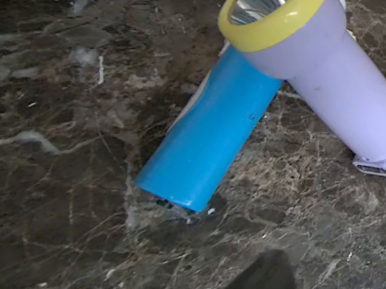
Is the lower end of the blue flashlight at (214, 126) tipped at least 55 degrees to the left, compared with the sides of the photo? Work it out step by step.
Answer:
Ends: lower (166, 202); upper (255, 60)
Result: no
